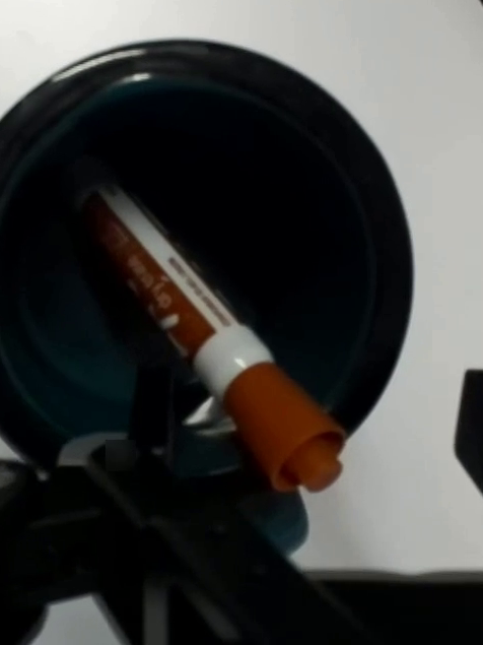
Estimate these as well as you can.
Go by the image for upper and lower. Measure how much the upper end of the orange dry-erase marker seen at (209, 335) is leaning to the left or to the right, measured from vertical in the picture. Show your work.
Ends: upper (88, 190); lower (331, 483)
Result: left by 40 degrees
